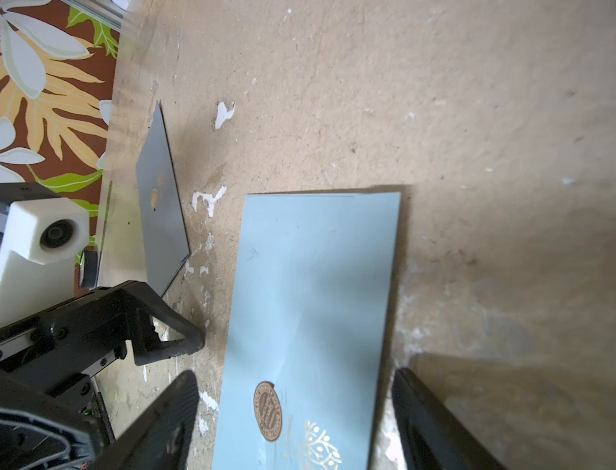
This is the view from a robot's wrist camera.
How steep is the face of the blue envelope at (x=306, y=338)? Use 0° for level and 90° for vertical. 1°
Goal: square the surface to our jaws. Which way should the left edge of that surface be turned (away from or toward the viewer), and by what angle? Turn it 46° toward the viewer
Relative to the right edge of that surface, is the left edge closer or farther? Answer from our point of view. Farther
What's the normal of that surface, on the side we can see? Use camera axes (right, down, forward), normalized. (-0.68, -0.11, -0.73)
